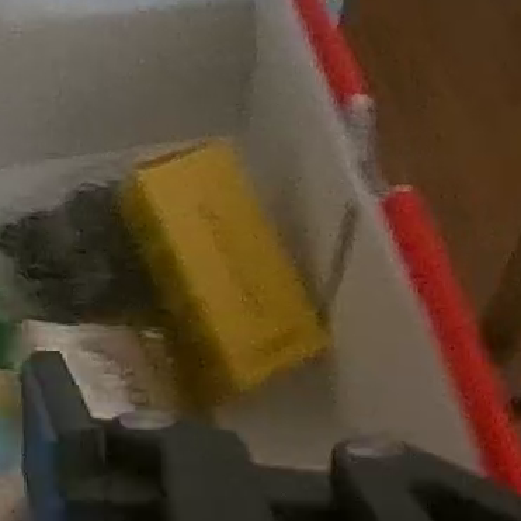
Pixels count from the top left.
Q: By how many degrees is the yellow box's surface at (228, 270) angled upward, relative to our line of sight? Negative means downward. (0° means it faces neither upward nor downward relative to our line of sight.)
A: 18
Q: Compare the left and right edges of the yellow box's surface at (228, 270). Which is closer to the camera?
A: the left edge
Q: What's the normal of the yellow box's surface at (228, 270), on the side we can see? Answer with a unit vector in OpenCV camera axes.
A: [0.27, -0.30, -0.91]
